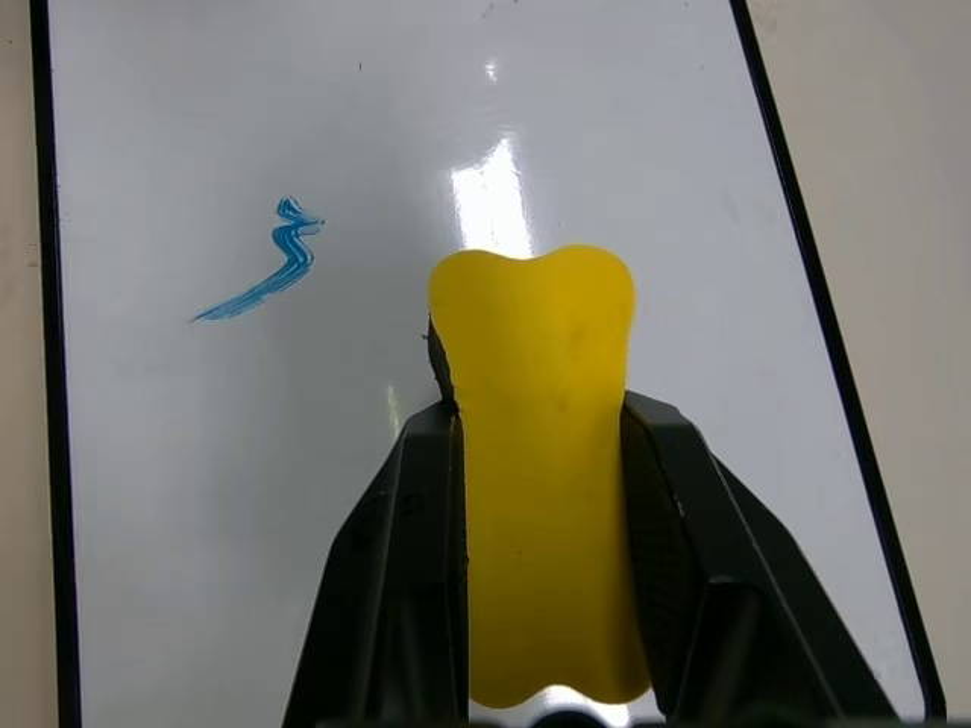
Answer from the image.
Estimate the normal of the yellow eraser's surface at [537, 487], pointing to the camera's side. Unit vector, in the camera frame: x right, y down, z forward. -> (0.00, -0.23, -0.97)
